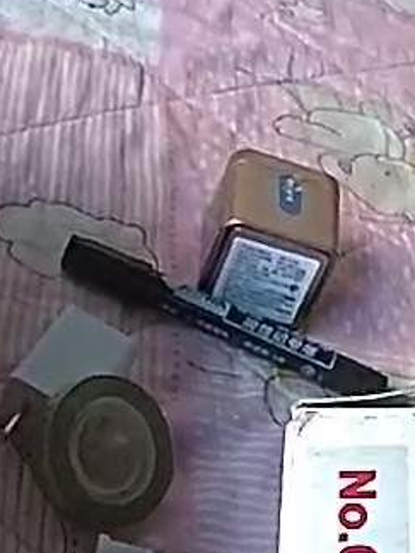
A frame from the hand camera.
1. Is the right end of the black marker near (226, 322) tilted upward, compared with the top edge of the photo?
No.
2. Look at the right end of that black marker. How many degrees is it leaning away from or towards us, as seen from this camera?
Away by 4 deg.
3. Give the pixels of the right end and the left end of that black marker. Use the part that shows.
(389, 394) and (63, 251)
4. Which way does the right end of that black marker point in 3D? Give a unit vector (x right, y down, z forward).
[0.91, 0.40, 0.03]
